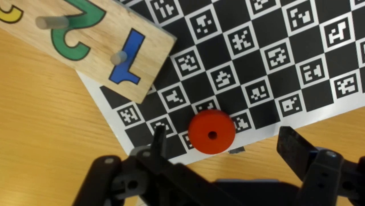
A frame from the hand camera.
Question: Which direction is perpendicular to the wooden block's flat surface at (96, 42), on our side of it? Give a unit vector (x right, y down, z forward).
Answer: [-0.08, 0.39, -0.92]

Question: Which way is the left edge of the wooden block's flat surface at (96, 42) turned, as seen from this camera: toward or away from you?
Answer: Away

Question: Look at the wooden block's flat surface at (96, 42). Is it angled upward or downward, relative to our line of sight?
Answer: Down

